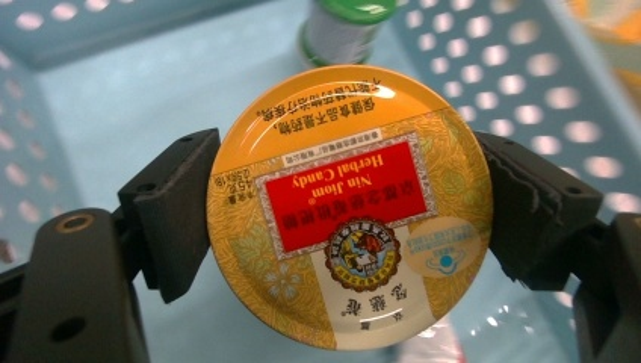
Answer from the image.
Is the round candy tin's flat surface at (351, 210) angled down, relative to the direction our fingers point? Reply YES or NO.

NO

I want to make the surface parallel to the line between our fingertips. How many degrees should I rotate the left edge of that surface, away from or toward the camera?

turn it away from the camera by 1 degree

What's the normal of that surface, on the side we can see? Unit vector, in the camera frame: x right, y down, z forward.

x=0.01, y=0.01, z=-1.00

